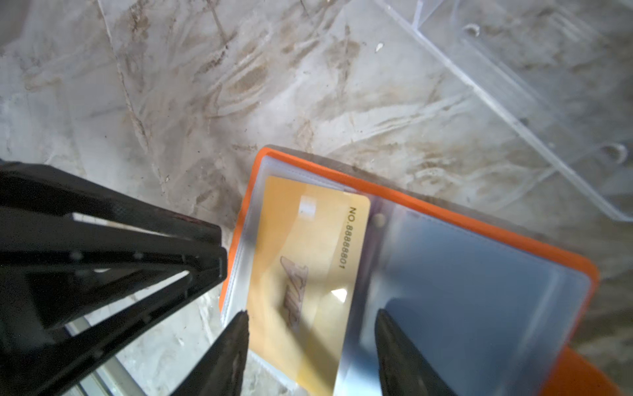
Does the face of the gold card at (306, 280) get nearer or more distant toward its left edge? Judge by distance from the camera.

More distant

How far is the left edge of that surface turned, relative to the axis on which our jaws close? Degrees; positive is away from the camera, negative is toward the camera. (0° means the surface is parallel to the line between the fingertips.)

28

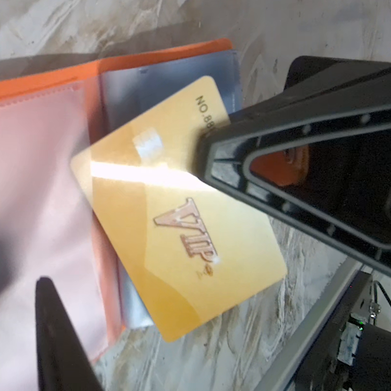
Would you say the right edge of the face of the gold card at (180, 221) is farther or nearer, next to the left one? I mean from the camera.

Farther

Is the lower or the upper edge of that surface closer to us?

Upper

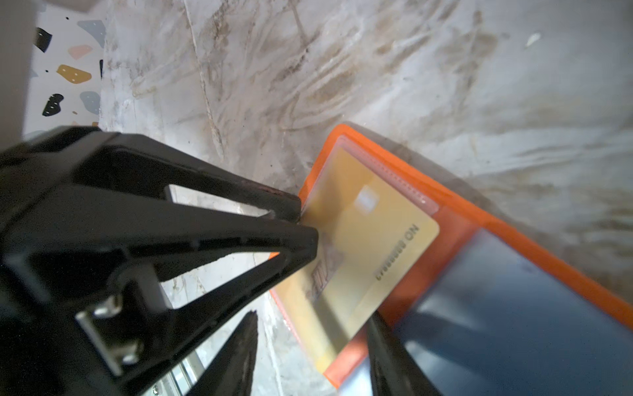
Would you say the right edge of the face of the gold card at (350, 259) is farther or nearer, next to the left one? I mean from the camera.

Nearer

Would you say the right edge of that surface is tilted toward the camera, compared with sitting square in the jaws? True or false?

True

